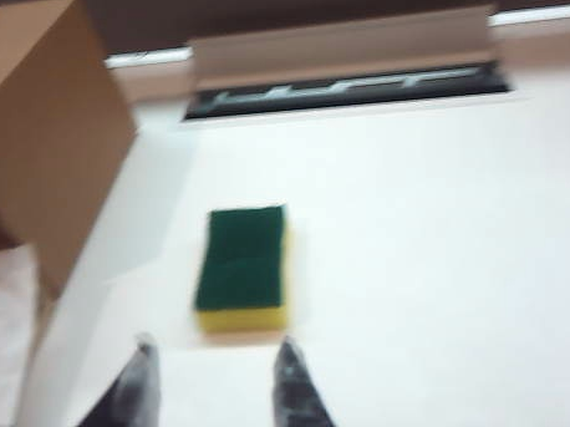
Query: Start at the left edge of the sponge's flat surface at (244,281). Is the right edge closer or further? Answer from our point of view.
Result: closer
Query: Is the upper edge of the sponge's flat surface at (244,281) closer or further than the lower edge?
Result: further
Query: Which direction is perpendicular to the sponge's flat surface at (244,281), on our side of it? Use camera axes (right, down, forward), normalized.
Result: [-0.15, -0.68, -0.72]
